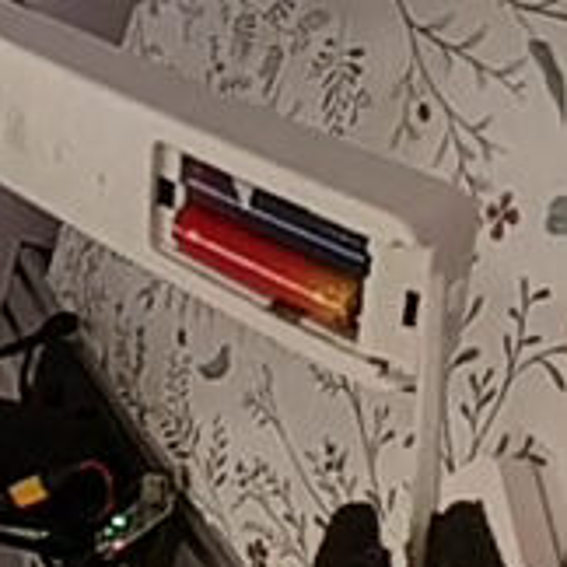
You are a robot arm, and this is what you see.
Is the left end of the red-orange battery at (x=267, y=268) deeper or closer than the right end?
deeper
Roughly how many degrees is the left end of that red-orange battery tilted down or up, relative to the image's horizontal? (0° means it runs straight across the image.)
27 degrees up
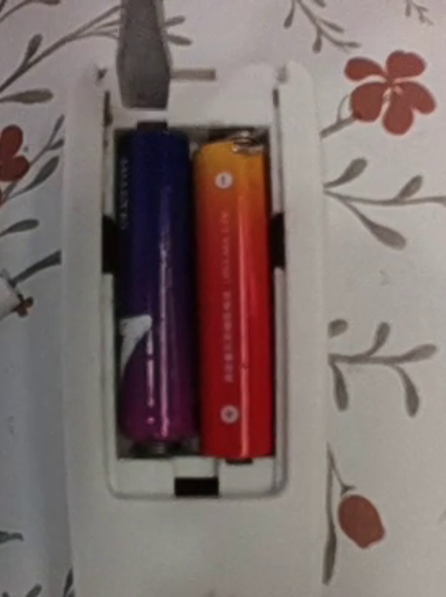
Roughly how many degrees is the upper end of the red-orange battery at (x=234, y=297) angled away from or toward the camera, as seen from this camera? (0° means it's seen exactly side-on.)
6 degrees away
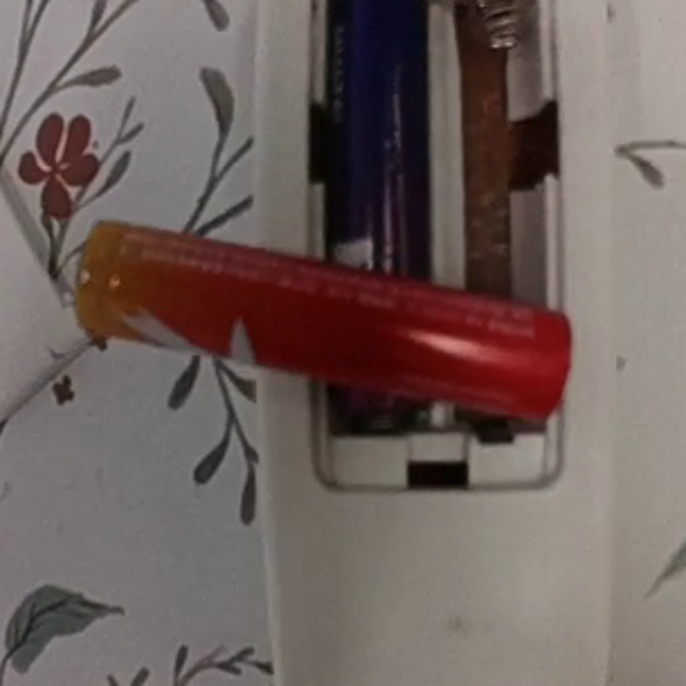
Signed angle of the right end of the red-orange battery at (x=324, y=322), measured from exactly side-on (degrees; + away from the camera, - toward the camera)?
-2
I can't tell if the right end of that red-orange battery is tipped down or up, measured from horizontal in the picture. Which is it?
down
